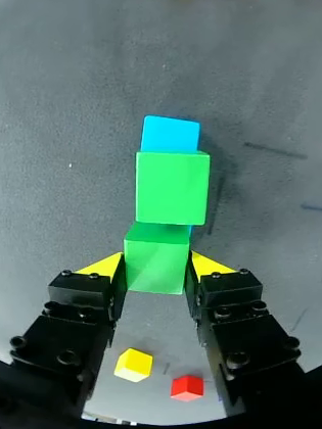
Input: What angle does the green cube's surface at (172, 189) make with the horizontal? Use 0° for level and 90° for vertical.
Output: 1°.
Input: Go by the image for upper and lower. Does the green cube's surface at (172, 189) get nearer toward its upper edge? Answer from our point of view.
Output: Yes.
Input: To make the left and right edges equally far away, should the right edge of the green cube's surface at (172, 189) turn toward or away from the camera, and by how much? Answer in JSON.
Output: {"turn": "away", "degrees": 3}
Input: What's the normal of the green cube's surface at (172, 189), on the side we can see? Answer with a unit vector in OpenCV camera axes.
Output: [-0.10, 0.34, -0.94]
